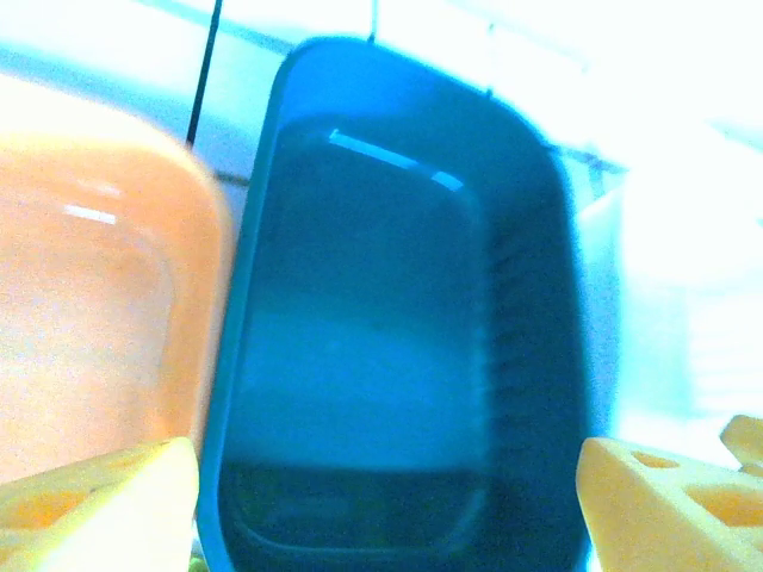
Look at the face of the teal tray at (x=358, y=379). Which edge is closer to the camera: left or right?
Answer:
left
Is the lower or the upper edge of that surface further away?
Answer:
upper
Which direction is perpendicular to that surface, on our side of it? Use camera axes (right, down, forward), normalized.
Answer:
(0.43, -0.31, -0.85)
